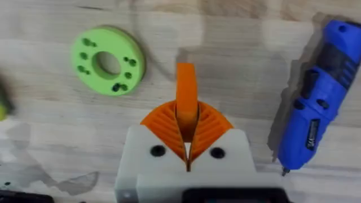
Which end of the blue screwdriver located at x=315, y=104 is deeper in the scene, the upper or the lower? lower
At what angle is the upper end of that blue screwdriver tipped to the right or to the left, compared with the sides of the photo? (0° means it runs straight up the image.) 24 deg right
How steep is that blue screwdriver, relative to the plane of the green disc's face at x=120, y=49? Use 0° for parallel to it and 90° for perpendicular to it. 3 deg
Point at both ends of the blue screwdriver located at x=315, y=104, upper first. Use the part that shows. x=352, y=22 and x=283, y=176
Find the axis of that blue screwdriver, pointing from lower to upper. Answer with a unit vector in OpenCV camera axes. [0.09, -0.88, -0.47]
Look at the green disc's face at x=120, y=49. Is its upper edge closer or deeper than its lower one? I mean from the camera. closer
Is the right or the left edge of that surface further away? left
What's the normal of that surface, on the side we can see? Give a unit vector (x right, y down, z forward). [-0.08, 0.51, -0.85]
